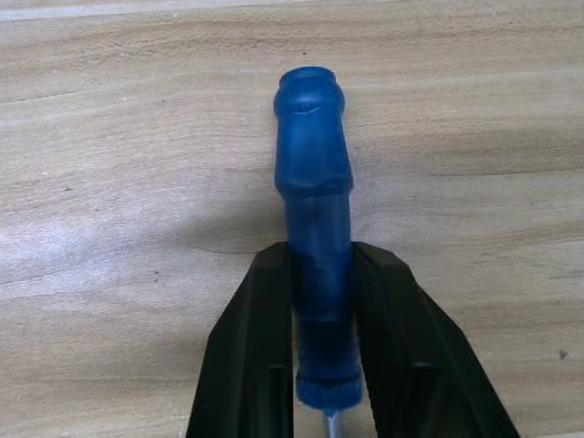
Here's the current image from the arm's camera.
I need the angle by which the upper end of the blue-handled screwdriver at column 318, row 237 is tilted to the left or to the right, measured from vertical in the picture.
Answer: 4 degrees left.
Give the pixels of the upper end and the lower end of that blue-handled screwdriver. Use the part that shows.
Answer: column 305, row 66 and column 331, row 416
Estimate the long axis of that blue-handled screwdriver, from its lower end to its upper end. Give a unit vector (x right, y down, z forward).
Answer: (-0.07, -1.00, 0.00)
